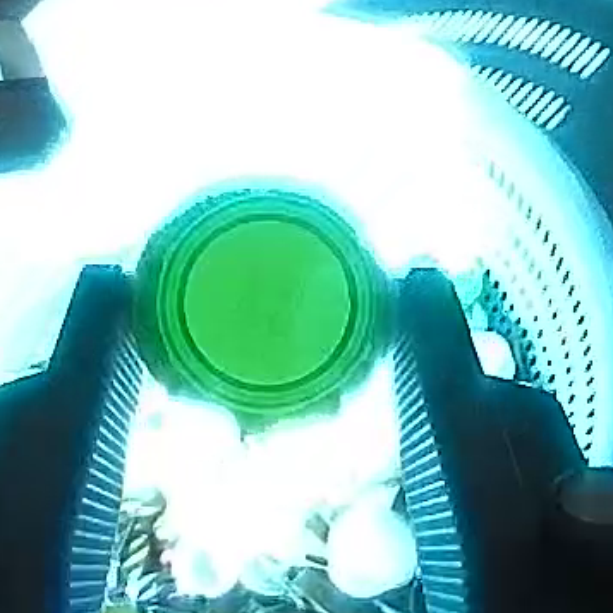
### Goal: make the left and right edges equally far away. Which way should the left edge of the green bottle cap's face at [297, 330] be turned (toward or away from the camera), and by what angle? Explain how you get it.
Normal (right, down, forward): [-0.03, -0.18, -0.98]
Result: Turn it 2 degrees toward the camera.

